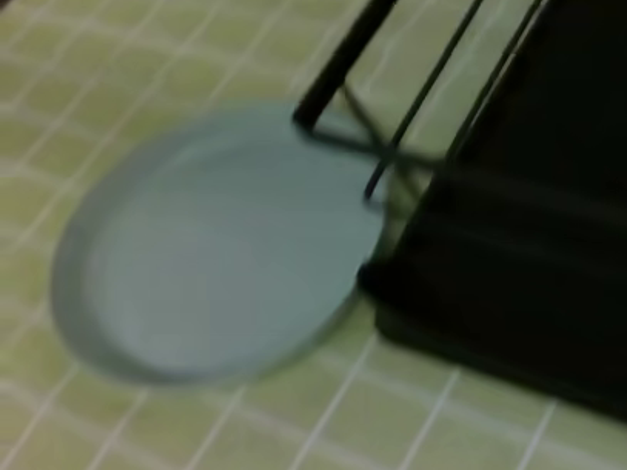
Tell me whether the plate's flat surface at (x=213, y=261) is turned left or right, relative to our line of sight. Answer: Left
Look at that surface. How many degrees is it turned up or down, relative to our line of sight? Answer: Up by 37 deg
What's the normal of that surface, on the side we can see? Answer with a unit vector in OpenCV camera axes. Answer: [-0.34, -0.56, -0.75]
